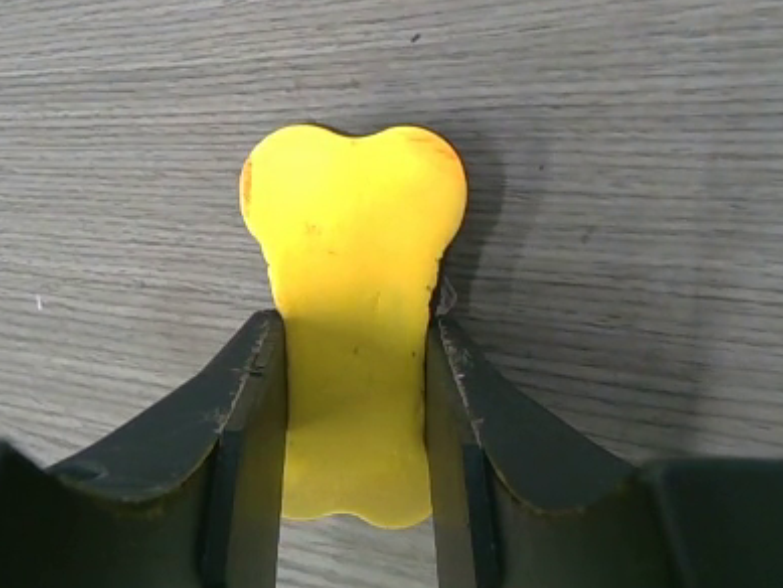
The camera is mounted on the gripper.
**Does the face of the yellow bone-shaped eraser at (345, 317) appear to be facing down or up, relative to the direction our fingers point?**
up

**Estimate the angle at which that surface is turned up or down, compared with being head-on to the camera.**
16 degrees down

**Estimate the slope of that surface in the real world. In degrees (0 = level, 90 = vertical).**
32 degrees

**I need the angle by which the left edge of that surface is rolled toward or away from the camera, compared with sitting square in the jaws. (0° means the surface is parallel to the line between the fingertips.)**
1 degree toward the camera

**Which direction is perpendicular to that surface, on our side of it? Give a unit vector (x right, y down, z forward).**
(0.03, 0.25, -0.97)

